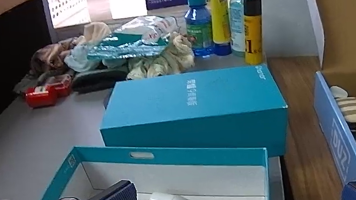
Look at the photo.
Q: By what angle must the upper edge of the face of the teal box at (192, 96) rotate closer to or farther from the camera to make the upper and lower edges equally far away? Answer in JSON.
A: {"turn": "closer", "degrees": 59}
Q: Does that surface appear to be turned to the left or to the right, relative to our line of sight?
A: Left
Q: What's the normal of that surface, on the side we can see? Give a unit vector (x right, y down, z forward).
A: x=-0.14, y=-0.85, z=-0.51
